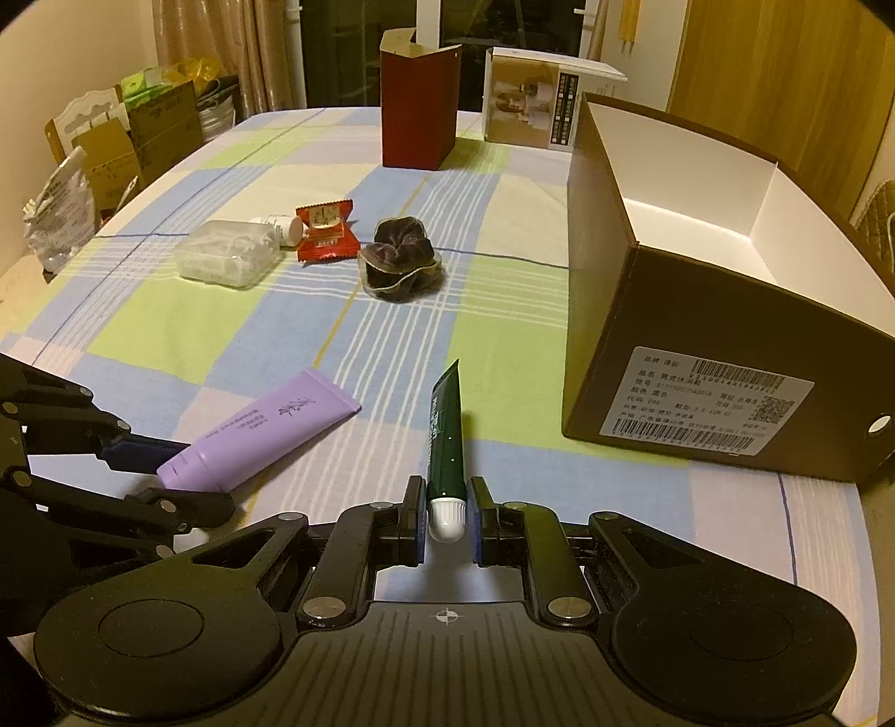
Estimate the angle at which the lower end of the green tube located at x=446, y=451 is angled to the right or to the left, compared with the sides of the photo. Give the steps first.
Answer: Ends: lower x=447, y=542; upper x=445, y=360
Result: right by 1°
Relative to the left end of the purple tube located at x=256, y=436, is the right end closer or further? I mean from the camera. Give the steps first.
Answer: Ends: right x=345, y=379; left x=169, y=494
Axis, left to right (right, down, forward): [0.54, -0.40, 0.74]
Result: further
